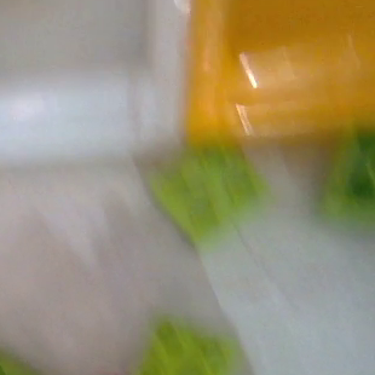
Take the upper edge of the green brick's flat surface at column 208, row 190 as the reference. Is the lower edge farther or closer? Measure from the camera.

closer

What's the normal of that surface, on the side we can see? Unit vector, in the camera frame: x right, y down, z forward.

(0.04, -0.19, -0.98)

